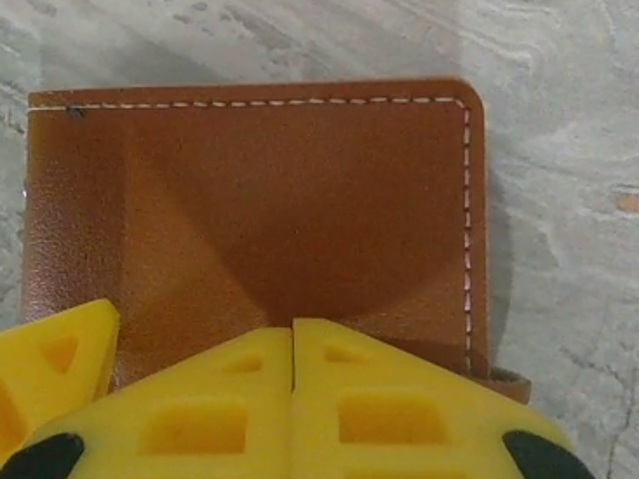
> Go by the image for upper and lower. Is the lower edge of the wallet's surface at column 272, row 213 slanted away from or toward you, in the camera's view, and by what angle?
6 degrees away.
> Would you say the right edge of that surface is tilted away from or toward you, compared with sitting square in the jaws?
Toward.
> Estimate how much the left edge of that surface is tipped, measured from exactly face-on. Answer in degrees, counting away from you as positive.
16
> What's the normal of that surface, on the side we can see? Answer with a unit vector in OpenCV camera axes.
[-0.20, 0.13, -0.97]
